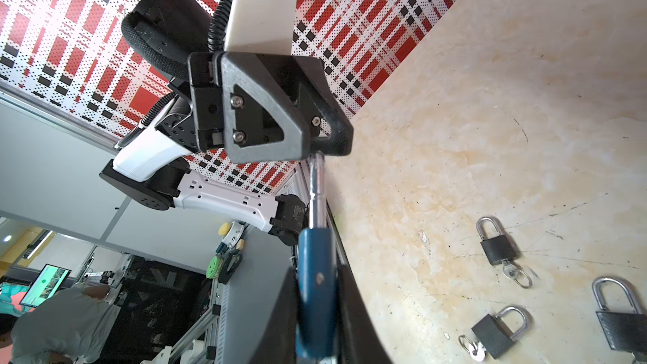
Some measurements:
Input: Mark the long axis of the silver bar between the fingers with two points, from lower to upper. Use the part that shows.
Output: 319,228 and 316,151
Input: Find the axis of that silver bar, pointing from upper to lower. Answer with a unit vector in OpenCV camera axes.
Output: [0.05, 0.87, -0.48]
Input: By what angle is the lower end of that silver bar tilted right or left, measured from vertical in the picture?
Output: Right by 2°
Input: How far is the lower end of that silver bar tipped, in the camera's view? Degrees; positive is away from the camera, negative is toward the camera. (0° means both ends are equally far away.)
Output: -28
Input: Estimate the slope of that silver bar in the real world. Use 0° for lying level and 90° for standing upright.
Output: 7°
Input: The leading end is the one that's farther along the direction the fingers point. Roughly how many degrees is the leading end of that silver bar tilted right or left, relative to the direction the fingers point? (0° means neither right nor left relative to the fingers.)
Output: Left by 1°
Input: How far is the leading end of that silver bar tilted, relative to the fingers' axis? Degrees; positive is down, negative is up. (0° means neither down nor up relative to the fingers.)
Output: -27
